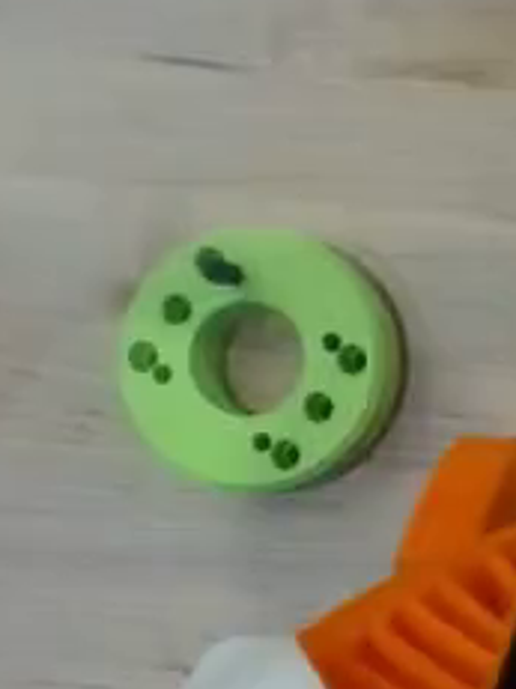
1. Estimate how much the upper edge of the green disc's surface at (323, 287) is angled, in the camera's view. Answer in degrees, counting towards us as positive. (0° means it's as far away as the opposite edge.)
-11
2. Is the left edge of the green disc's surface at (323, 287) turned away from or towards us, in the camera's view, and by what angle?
23 degrees away.
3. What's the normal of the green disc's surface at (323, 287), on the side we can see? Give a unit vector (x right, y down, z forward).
(-0.44, -0.13, -0.89)
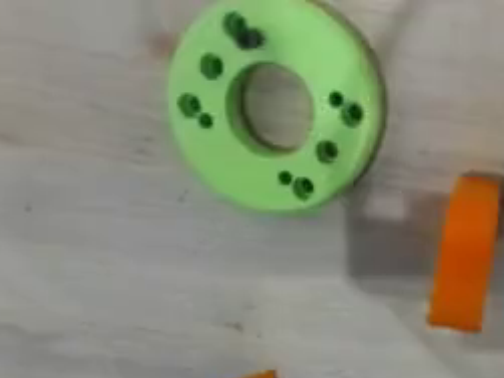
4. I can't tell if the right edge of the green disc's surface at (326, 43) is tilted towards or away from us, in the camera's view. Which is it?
Towards.
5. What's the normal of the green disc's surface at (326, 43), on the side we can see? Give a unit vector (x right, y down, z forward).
(-0.31, 0.18, -0.93)
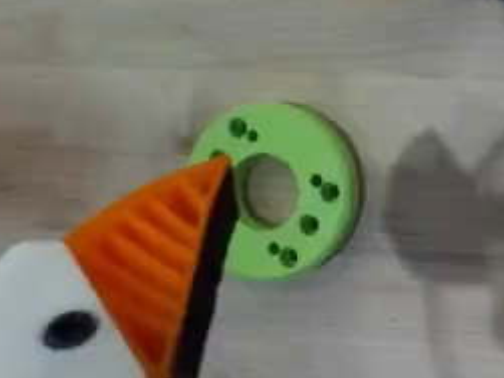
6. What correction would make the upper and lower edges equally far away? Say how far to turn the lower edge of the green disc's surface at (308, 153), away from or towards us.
0 degrees.
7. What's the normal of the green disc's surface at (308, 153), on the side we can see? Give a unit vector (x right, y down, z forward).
(-0.41, 0.04, -0.91)
